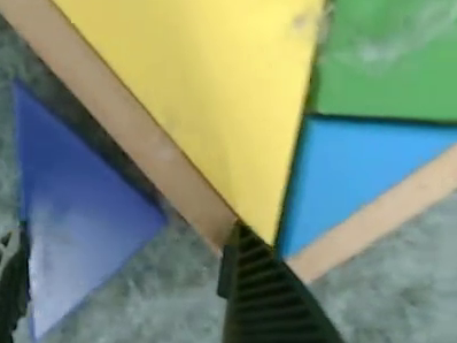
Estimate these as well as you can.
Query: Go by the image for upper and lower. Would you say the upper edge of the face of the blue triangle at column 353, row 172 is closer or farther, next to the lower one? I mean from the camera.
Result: Closer.
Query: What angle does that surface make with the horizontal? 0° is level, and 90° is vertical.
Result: 0 degrees.
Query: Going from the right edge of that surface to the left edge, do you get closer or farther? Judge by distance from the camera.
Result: Closer.
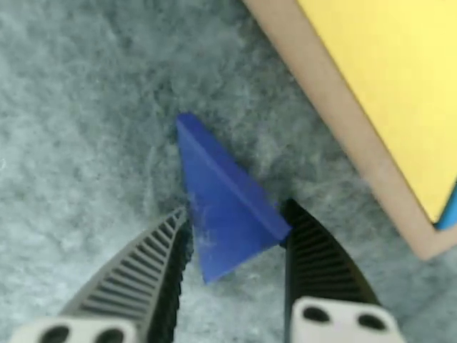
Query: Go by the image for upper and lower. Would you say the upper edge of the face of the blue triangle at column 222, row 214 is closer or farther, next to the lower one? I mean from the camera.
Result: Closer.
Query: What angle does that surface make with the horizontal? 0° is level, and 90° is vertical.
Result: 28 degrees.
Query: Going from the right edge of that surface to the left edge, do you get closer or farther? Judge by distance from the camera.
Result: Farther.
